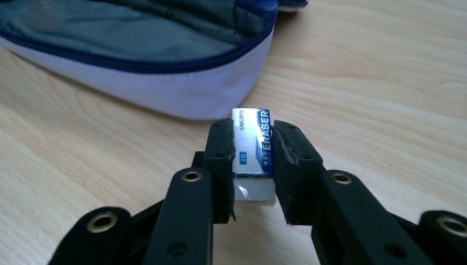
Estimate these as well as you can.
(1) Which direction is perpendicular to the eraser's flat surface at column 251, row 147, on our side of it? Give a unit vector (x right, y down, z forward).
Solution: x=-0.07, y=-0.45, z=-0.89
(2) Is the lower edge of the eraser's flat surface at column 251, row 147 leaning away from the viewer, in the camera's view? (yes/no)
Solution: No.
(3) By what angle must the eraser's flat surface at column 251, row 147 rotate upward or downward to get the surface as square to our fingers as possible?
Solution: Turn it downward by 45°.
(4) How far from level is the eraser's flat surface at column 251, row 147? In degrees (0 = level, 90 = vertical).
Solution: 9°.
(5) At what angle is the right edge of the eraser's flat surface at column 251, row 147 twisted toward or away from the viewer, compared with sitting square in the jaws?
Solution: Toward the viewer by 4°.
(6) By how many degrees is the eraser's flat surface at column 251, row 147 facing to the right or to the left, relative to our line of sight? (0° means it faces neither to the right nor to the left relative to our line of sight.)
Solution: 0°.
